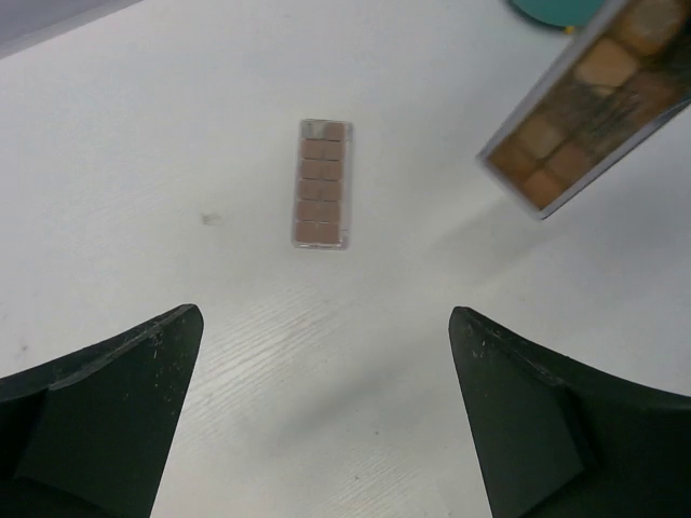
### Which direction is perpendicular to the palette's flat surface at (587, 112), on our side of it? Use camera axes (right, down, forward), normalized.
[-0.75, 0.43, -0.50]

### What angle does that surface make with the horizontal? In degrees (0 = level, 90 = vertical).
71 degrees

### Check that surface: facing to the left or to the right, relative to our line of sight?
left

